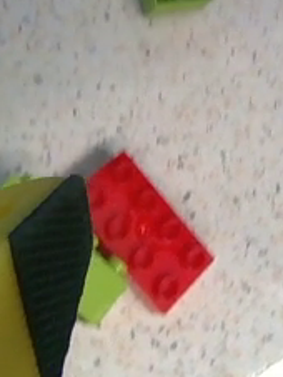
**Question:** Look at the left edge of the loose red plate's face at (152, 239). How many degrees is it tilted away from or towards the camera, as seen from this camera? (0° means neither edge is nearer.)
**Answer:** Towards by 14°

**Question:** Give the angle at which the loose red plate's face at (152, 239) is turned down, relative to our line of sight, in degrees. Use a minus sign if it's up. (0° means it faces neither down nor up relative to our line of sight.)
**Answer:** -2

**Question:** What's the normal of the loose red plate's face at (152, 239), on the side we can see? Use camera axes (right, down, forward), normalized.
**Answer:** [0.23, -0.09, -0.97]

